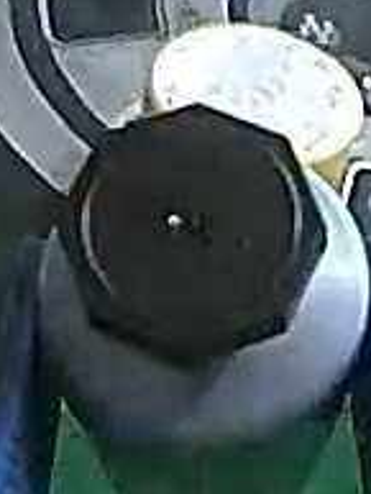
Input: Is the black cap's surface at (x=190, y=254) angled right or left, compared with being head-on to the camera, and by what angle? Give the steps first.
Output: Normal (right, down, forward): [-0.09, -0.23, -0.97]
Result: 5° left
